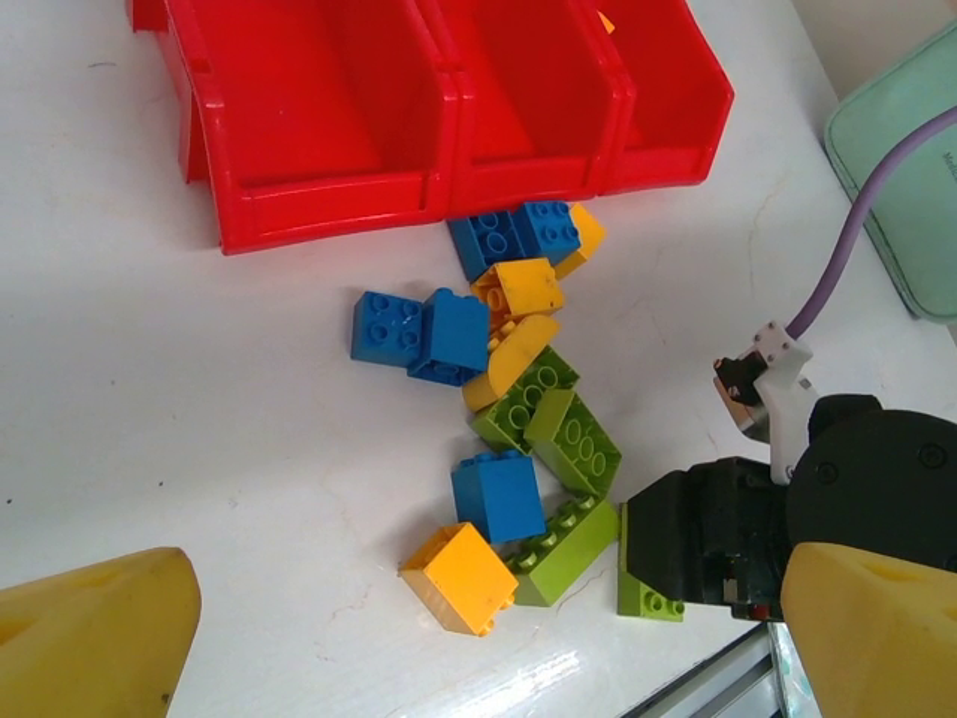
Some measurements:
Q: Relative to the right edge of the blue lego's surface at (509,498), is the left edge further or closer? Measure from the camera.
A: closer
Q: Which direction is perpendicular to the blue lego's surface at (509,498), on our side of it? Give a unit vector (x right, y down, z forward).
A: [0.46, -0.29, -0.84]
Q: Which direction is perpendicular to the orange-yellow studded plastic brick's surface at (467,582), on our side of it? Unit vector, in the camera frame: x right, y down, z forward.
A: [0.44, -0.29, -0.85]
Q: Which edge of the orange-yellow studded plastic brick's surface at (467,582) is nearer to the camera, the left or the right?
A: the left edge
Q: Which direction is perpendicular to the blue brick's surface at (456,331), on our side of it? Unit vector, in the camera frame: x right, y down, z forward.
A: [0.47, -0.29, -0.84]
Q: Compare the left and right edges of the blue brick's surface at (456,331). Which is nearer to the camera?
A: the left edge
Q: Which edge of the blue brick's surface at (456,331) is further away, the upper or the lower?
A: the upper edge
